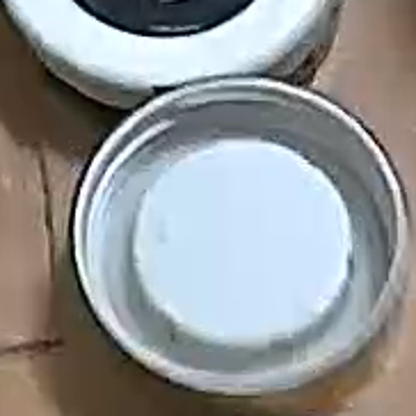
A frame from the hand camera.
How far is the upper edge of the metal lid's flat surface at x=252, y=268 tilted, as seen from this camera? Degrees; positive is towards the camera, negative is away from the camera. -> -15
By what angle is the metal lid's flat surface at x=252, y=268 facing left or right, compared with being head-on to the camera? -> Right by 3 degrees
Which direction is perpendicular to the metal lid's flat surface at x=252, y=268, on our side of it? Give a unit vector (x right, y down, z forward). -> [0.01, -0.29, -0.96]
